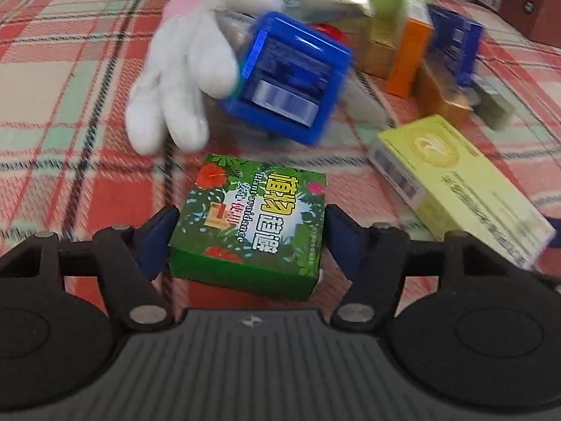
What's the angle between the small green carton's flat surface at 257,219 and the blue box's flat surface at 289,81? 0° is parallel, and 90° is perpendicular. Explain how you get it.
Normal (right, down, forward): x=0.13, y=-0.61, z=-0.78
Other normal: x=0.27, y=0.36, z=-0.89
Result: 59°
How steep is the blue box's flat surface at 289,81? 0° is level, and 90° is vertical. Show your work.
Normal (right, down, forward): x=0.27, y=0.36, z=-0.89
Up: x=0.16, y=-0.58, z=-0.80
Result: 57°
